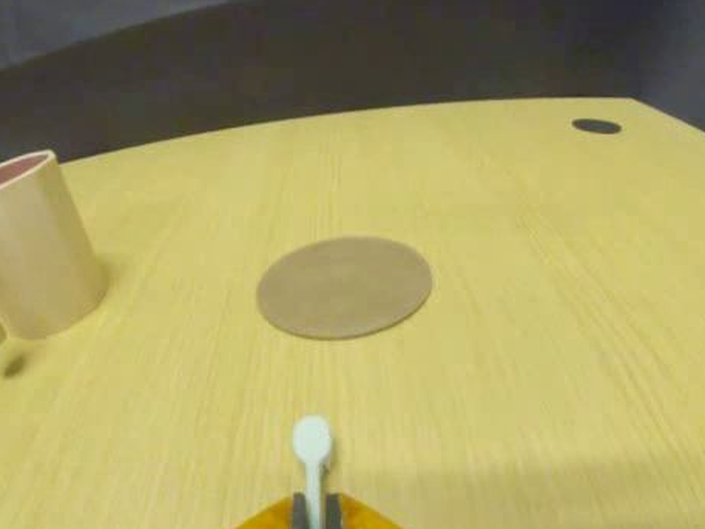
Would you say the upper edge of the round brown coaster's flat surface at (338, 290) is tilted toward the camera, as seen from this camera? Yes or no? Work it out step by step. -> Normal (right, down, forward): [-0.12, -0.83, -0.54]
Result: no
